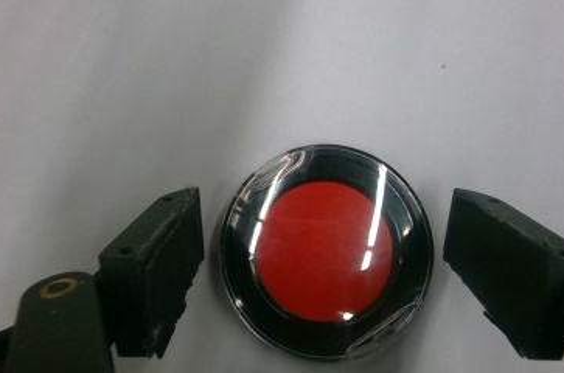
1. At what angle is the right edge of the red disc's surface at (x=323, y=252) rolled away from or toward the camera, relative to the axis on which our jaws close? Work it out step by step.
Normal (right, down, forward): [-0.03, -0.14, -0.99]
Line between the fingertips: [1.00, 0.00, -0.04]
Result: 0°
